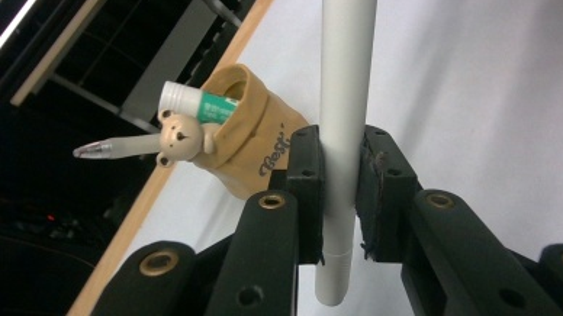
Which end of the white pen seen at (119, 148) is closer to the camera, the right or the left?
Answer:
left
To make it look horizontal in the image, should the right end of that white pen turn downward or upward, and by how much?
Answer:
turn it 8° down
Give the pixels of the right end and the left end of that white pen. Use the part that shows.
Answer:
(160, 142) and (73, 154)
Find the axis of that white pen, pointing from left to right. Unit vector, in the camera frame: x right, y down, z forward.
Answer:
[0.66, -0.17, 0.73]
